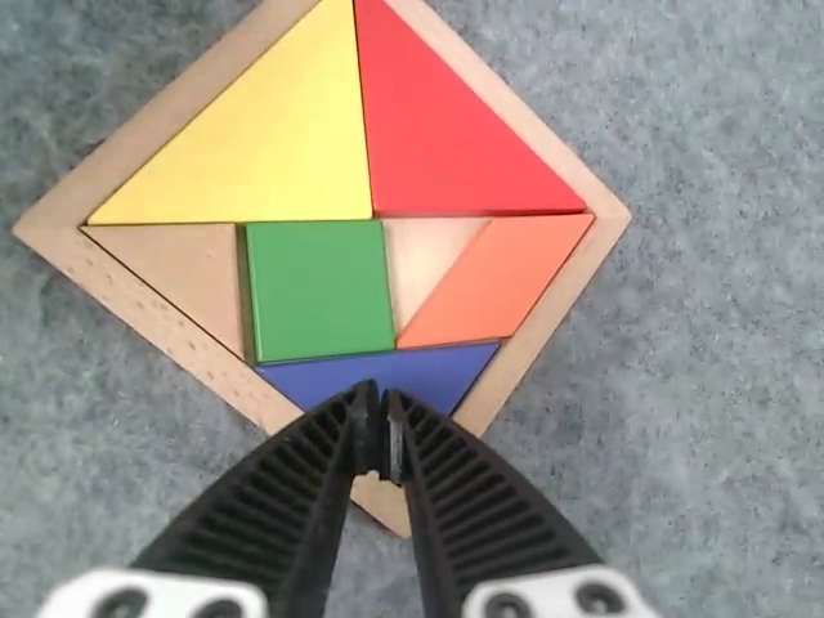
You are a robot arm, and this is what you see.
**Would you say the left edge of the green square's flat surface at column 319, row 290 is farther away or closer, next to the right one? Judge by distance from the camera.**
Closer

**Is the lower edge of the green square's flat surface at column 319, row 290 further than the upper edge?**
Nope

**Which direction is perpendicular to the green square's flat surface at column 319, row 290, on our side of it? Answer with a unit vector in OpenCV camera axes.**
[0.31, -0.12, -0.94]

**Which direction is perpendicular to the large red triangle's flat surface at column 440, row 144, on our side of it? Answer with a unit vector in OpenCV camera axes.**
[0.28, -0.12, -0.95]

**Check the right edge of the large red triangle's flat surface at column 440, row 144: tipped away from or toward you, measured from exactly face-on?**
Away

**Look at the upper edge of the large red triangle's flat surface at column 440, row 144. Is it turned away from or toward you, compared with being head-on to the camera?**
Away

